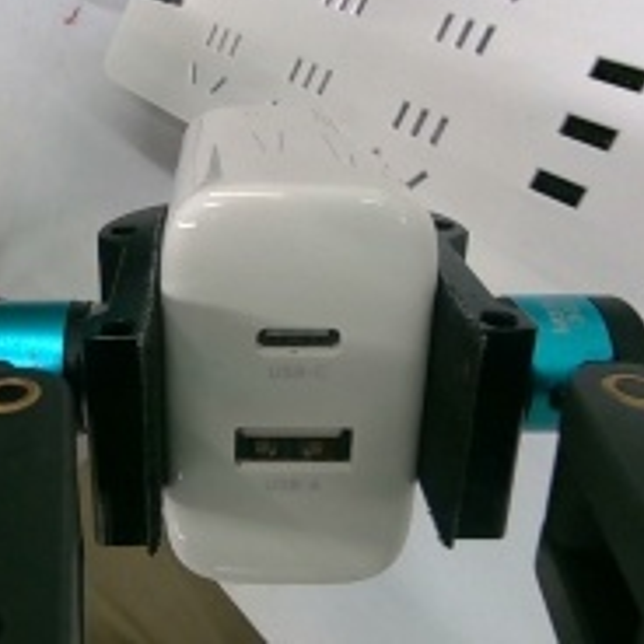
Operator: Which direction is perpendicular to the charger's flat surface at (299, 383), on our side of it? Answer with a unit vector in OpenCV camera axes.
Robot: [0.14, 0.41, -0.90]
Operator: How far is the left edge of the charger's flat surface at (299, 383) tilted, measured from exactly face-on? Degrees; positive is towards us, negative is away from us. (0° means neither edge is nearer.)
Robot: 7
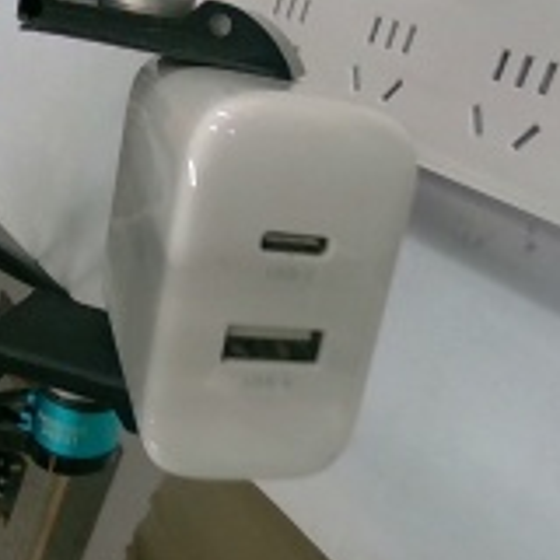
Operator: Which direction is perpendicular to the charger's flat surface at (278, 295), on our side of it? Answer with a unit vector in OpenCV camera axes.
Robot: [0.20, 0.37, -0.91]
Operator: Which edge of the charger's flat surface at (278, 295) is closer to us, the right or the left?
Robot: the left edge
